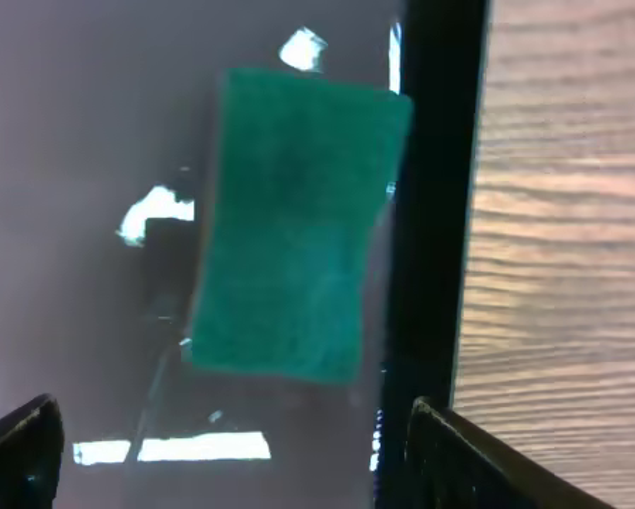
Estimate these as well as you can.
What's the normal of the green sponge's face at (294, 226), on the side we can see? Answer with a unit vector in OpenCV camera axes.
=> x=0.20, y=0.19, z=-0.96
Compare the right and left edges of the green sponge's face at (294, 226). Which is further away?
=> The right edge
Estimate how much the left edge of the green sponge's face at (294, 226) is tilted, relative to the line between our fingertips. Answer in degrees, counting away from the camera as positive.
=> -2
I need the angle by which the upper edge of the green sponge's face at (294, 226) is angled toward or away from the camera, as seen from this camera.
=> Toward the camera by 8 degrees
